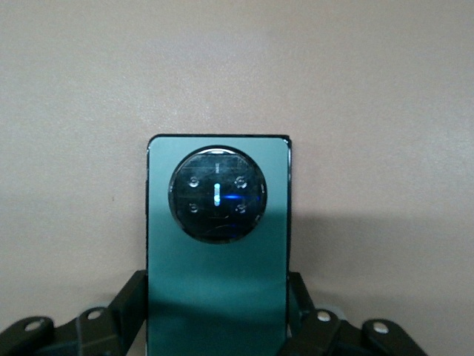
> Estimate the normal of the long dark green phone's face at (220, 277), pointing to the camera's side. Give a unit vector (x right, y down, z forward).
[-0.02, 0.00, -1.00]
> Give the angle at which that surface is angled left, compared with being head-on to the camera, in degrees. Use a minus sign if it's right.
4
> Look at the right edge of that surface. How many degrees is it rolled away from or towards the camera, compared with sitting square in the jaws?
1° towards
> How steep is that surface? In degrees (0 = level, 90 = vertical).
1°
